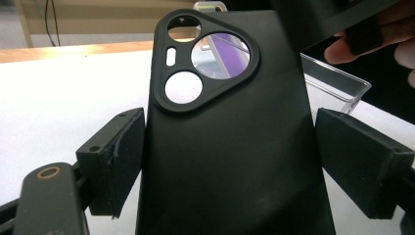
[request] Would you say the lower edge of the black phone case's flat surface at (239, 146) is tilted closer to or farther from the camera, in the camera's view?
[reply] closer
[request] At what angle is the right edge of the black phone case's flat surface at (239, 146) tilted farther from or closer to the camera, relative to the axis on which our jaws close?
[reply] farther by 1 degree
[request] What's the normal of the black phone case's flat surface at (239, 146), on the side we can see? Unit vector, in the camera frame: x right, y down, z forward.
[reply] x=0.01, y=-0.38, z=-0.92
